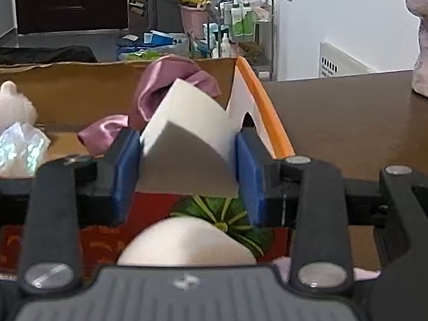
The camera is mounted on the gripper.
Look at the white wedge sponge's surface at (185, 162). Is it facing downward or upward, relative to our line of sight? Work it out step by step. Normal (right, down, forward): x=0.01, y=0.54, z=-0.84
Result: down
